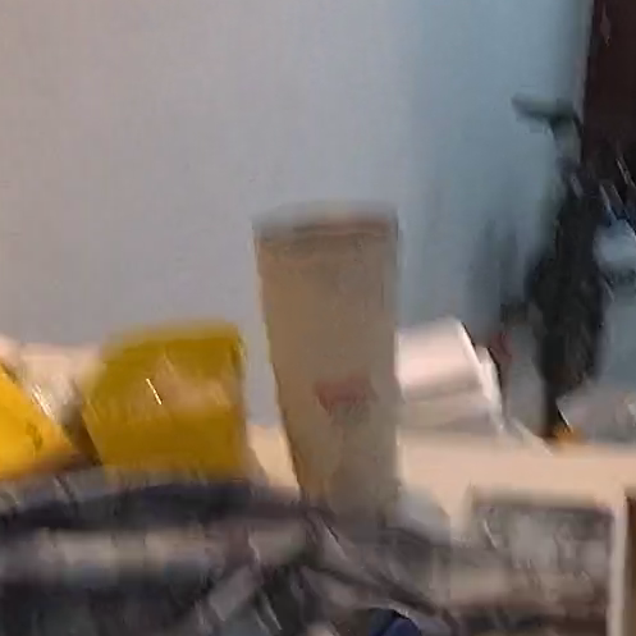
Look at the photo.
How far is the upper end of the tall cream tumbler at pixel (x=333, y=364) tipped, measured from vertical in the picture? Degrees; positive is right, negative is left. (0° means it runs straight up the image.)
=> -6
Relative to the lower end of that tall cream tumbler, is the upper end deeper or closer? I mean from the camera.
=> Closer
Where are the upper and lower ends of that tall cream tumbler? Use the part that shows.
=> (x=323, y=210) and (x=354, y=516)
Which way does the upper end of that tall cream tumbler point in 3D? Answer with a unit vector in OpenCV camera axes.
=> x=-0.09, y=-0.94, z=-0.33
